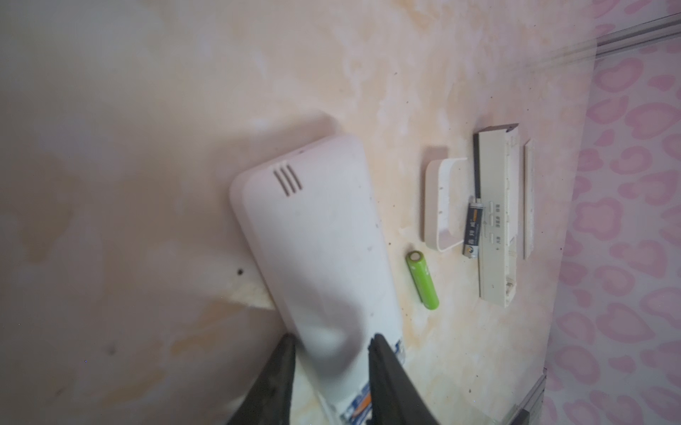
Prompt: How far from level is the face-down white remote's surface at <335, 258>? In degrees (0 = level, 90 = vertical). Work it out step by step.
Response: Normal (right, down, forward): (0.60, 0.12, -0.79)
Up: (0.65, 0.11, -0.75)
Result: 4 deg

